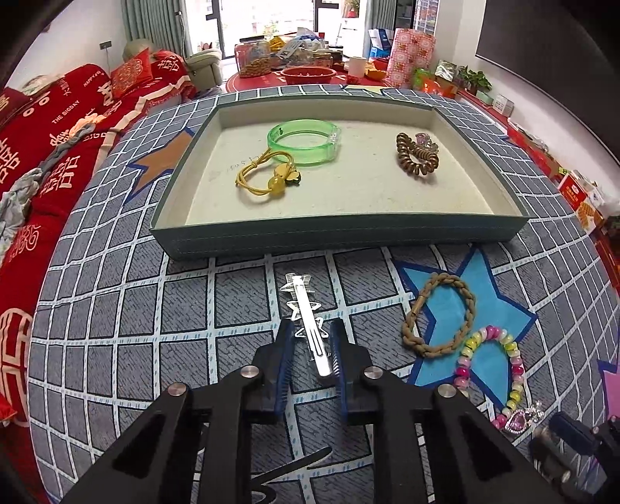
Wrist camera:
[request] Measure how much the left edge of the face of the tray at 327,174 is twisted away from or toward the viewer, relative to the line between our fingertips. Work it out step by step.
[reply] Normal (right, down, forward): [0.00, -0.56, -0.83]
Line between the fingertips: [1.00, 0.01, 0.00]
Result: 0 deg
